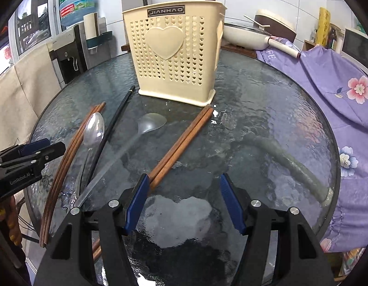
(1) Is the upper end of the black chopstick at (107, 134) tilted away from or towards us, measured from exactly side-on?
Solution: Away.
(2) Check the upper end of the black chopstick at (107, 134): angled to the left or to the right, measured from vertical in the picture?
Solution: Right.
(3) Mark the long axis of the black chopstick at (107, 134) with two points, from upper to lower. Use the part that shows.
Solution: (134, 85) and (86, 185)
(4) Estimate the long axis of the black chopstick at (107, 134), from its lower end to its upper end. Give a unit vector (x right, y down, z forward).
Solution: [0.05, -0.78, 0.62]
